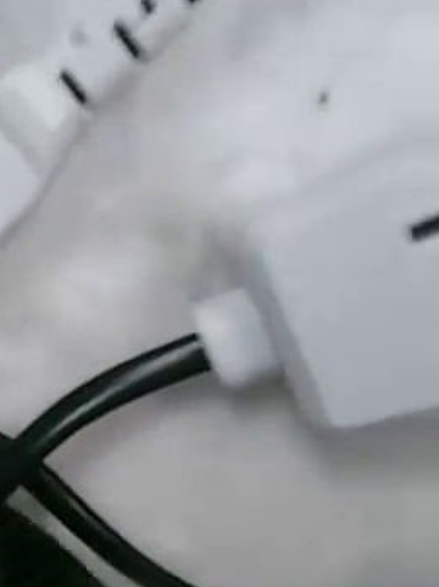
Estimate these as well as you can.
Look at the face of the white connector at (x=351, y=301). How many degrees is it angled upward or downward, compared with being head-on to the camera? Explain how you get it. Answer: Normal (right, down, forward): x=0.19, y=0.22, z=-0.96
Result: 15° downward
